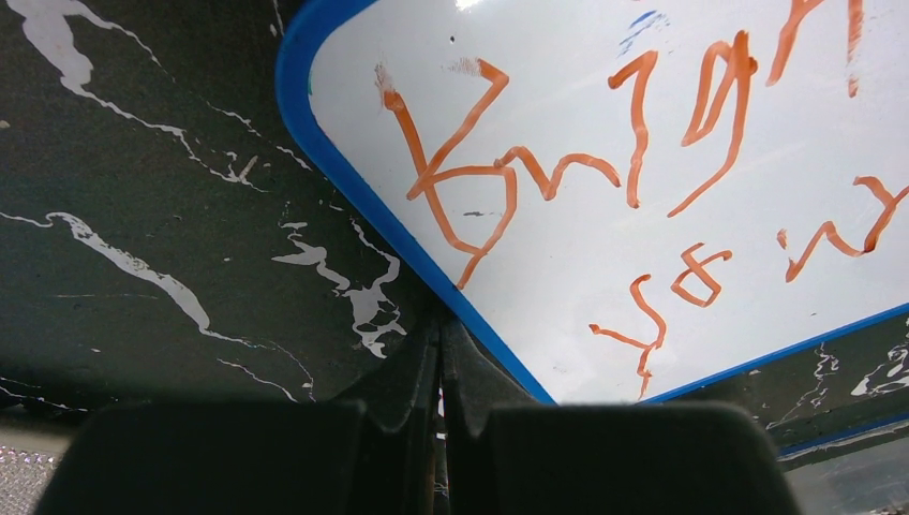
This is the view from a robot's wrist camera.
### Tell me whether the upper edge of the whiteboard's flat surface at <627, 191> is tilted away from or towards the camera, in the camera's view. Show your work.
Normal (right, down, forward): [0.17, 0.70, -0.70]
Result: Towards the camera.

